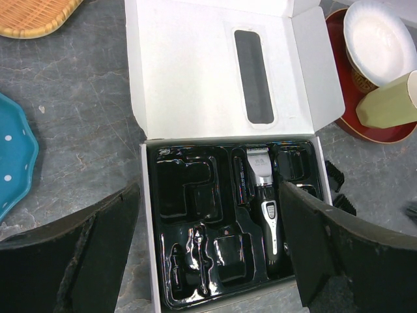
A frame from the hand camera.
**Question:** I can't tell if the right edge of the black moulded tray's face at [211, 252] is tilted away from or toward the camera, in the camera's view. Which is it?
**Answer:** away

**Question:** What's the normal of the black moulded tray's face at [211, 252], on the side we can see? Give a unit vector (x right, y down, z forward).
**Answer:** x=0.35, y=-0.20, z=-0.92

